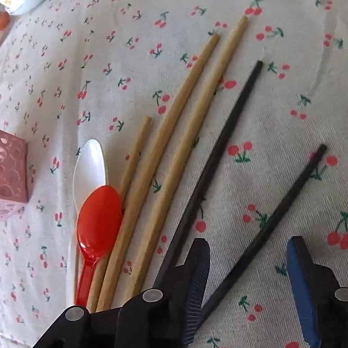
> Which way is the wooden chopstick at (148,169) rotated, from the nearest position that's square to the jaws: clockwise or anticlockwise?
clockwise
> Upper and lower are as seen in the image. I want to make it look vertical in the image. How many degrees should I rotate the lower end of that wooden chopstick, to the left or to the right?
turn it 23° right
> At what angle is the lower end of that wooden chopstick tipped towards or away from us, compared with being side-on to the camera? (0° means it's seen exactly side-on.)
1° away
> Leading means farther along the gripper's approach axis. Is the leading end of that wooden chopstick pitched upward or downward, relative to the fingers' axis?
up
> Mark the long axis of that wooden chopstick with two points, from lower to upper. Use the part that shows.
(101,312) and (216,33)
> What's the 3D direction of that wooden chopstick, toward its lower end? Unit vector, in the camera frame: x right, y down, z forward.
(-0.39, 0.92, -0.01)
